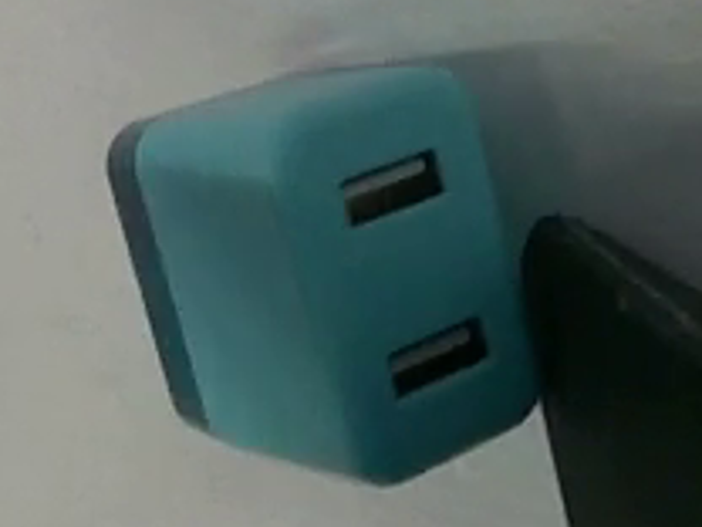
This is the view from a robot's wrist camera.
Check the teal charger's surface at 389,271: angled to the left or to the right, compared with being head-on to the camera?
Right.
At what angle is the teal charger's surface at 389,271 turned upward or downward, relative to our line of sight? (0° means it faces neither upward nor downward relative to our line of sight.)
3 degrees down.
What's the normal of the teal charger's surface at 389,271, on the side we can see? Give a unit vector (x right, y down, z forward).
(0.37, 0.05, -0.93)
